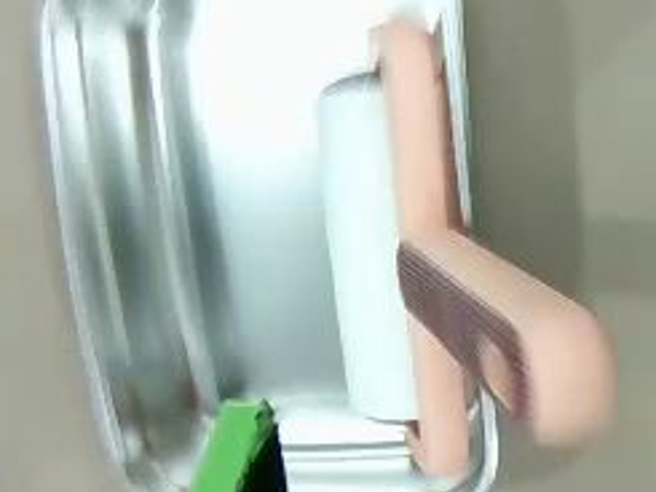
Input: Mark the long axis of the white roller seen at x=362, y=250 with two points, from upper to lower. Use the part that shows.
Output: x=343, y=77 and x=386, y=423
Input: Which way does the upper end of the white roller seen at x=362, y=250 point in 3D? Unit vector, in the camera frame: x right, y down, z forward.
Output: (-0.12, -0.97, -0.19)
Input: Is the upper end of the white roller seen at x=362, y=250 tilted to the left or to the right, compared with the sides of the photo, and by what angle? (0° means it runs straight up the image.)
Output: To the left by 7 deg.
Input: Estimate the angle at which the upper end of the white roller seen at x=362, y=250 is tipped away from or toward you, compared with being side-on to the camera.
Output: Toward me by 12 deg.
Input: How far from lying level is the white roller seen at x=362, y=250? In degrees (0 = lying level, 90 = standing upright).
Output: 0 deg.
